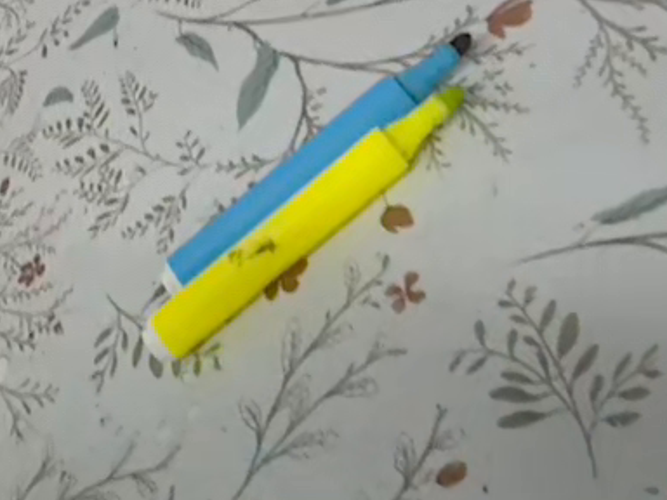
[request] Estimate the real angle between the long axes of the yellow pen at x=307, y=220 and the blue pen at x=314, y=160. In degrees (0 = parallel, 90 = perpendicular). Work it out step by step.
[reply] Ends: left x=160, y=343; right x=460, y=92
Axis, right to left (right, down, forward): [-0.78, 0.63, 0.03]
Other ends: right x=470, y=36; left x=165, y=277
Other axis, left to right: [0.80, -0.60, -0.03]
Result: 2°
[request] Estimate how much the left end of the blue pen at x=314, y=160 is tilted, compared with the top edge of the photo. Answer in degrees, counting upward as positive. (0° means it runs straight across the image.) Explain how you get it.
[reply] Ends: left x=165, y=277; right x=470, y=36
Result: -38
